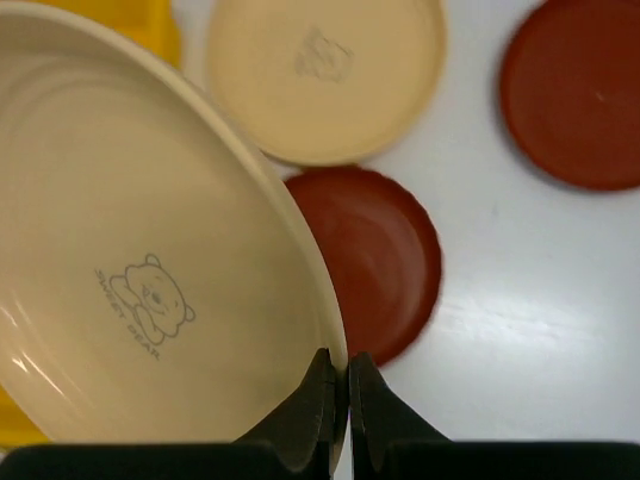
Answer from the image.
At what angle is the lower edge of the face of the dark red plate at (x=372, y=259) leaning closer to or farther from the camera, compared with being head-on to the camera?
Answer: 5° closer
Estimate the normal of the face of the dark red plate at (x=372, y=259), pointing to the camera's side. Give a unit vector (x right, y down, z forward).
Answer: (-0.16, -0.13, -0.98)
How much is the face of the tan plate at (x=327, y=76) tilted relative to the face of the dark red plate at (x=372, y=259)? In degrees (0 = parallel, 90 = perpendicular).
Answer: 1°
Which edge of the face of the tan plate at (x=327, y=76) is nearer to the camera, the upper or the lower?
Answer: lower
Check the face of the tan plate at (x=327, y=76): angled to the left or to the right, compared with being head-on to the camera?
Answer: left
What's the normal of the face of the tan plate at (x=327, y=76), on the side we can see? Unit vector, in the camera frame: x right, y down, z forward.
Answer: (-0.16, -0.13, -0.98)
